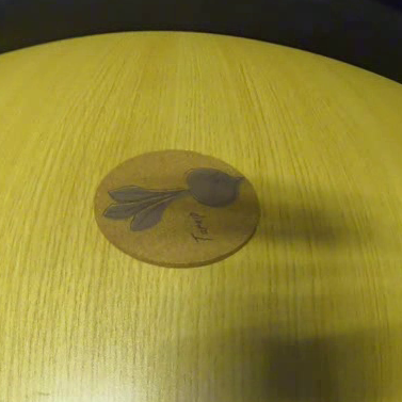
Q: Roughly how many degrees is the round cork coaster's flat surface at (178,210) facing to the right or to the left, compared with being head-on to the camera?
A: Right by 5°.
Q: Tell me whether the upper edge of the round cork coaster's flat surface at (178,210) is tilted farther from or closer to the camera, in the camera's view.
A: Farther.
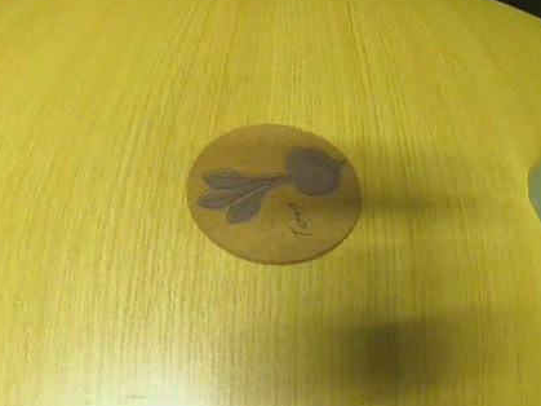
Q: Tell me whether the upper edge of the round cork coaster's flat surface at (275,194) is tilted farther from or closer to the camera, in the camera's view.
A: Farther.
